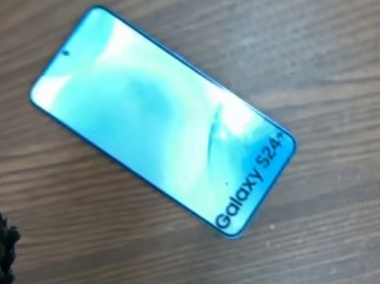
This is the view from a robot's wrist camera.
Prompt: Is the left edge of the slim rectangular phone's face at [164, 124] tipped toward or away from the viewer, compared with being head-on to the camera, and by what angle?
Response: away by 5°

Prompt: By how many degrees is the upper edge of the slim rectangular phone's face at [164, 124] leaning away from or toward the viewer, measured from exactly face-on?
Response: toward by 2°

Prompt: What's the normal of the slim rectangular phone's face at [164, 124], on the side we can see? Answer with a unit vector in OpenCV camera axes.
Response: x=-0.03, y=0.08, z=-1.00

